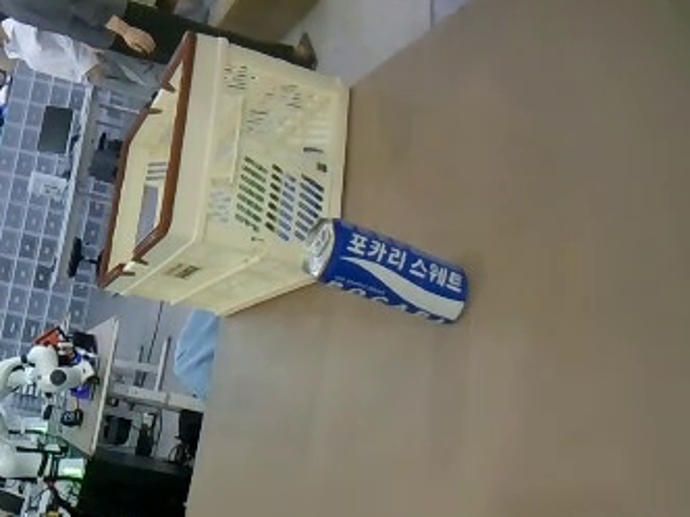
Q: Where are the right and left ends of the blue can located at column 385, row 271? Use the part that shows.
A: column 466, row 300 and column 304, row 244
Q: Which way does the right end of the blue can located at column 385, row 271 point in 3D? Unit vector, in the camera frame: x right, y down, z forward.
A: (0.89, 0.27, 0.37)
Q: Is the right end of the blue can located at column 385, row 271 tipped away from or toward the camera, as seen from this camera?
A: Away from the camera.
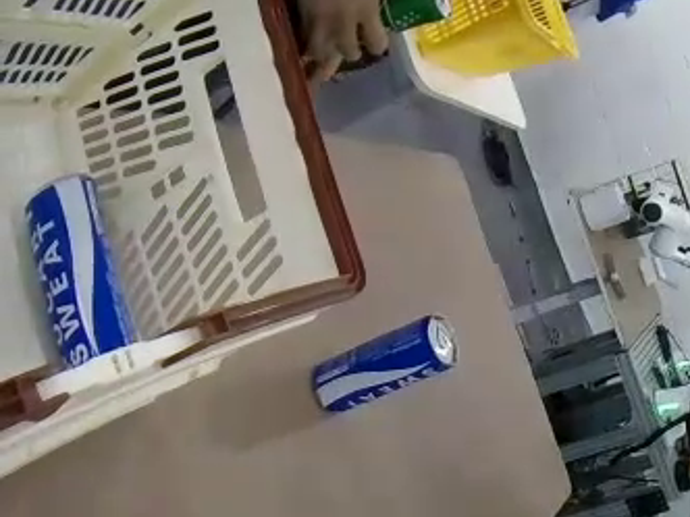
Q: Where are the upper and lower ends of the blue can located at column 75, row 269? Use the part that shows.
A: column 53, row 182 and column 102, row 356
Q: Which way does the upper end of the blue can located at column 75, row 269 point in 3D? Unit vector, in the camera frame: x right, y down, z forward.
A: (-0.34, -0.94, 0.12)
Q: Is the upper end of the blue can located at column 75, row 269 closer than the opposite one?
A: No.
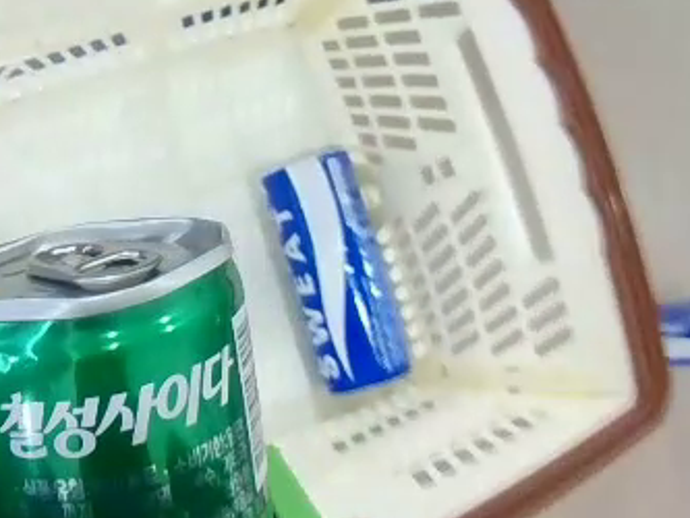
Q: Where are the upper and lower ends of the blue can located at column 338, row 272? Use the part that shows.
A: column 305, row 158 and column 369, row 388
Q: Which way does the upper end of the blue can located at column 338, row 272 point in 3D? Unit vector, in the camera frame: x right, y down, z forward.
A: (-0.27, -0.96, -0.05)
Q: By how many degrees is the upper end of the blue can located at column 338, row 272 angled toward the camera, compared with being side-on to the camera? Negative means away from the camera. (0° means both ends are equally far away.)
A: 4
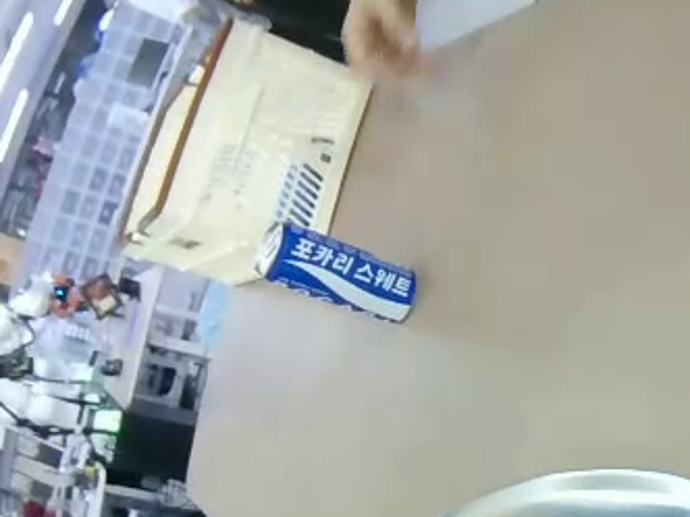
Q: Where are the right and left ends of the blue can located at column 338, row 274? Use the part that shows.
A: column 413, row 301 and column 262, row 247
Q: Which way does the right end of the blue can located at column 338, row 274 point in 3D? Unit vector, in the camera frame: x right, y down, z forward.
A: (0.88, 0.34, 0.33)
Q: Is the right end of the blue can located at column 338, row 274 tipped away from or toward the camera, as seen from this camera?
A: Away from the camera.
